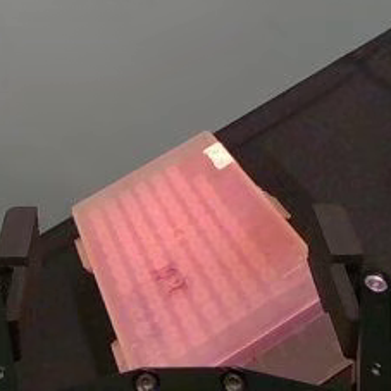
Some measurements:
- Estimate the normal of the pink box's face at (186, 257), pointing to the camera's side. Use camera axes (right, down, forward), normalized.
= x=-0.30, y=-0.70, z=-0.65
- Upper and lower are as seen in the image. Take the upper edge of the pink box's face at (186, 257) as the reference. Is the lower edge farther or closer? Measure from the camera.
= closer
